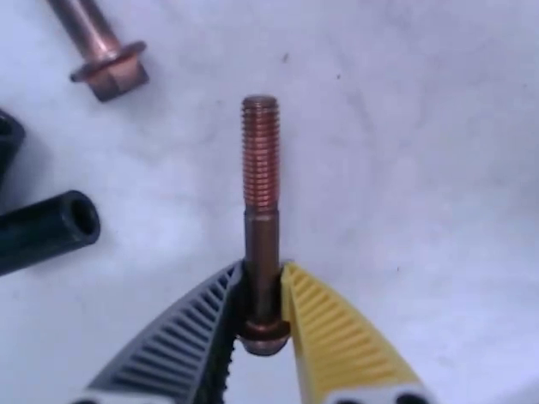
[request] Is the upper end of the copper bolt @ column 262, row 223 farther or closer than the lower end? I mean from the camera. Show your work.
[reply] Ends: upper column 261, row 95; lower column 263, row 355
Axis, lower to upper (right, down, forward): x=0.00, y=-0.95, z=-0.30
Result: closer
